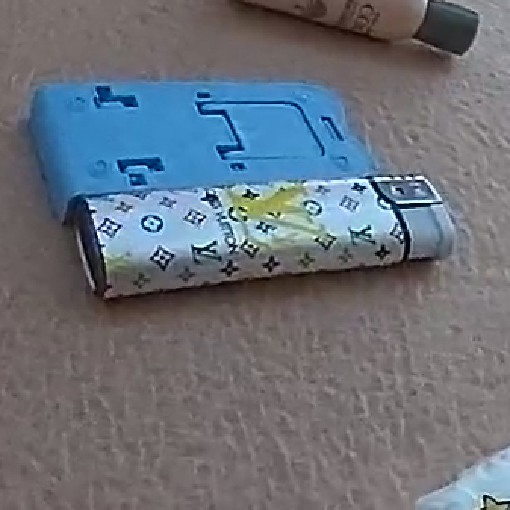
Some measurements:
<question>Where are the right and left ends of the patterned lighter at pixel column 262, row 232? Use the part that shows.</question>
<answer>column 453, row 215 and column 73, row 257</answer>
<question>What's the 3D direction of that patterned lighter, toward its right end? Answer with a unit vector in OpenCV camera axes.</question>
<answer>[0.91, -0.10, 0.41]</answer>
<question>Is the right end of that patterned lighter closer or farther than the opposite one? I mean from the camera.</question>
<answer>farther</answer>
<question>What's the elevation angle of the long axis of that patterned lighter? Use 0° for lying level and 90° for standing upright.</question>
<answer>1 degree</answer>
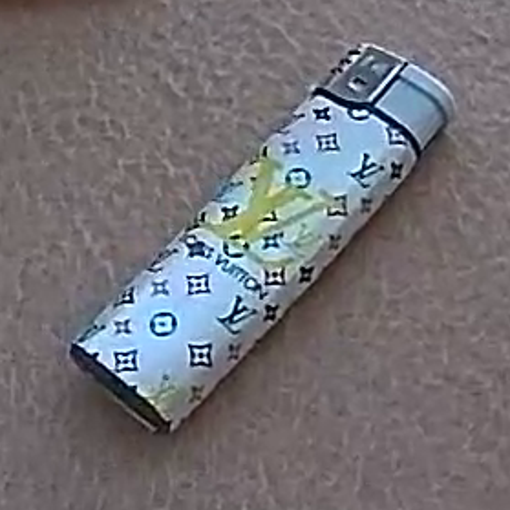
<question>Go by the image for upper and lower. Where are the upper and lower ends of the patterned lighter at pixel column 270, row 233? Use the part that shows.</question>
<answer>column 422, row 62 and column 113, row 400</answer>
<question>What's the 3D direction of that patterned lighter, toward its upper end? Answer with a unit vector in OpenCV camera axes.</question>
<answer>[0.64, -0.68, 0.35]</answer>
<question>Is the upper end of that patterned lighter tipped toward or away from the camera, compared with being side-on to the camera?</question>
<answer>away from the camera</answer>
